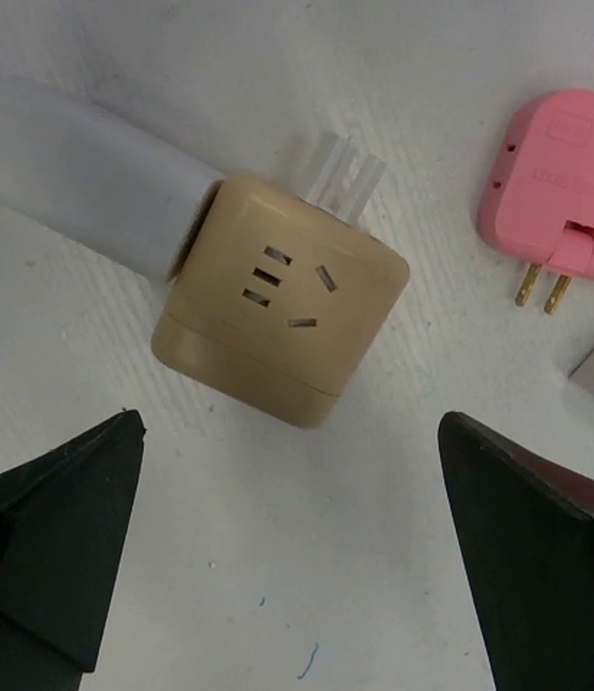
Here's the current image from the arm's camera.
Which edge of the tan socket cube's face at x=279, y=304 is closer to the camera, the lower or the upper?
The upper edge.
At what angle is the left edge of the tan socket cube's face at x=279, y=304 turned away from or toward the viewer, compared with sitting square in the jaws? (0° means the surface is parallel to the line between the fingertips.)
Toward the viewer by 2 deg.
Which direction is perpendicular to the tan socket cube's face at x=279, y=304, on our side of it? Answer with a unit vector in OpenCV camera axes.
[0.03, 0.31, -0.95]
